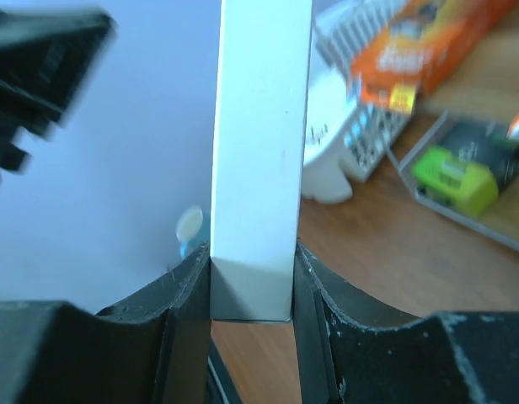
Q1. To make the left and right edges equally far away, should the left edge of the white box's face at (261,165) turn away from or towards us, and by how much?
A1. Turn it 2 degrees away from us

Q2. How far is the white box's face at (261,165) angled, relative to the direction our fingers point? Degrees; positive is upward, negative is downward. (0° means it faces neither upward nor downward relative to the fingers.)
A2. 45

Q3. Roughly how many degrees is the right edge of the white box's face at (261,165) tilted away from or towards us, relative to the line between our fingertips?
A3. 2 degrees away

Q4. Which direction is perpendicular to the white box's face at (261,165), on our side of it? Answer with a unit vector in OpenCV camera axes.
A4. (0.04, 0.08, -1.00)

